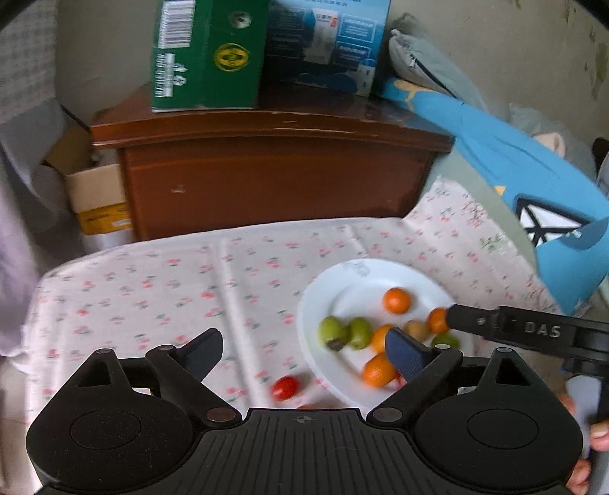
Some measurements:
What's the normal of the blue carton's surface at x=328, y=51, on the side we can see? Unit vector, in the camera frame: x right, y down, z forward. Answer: x=-0.13, y=0.62, z=-0.77
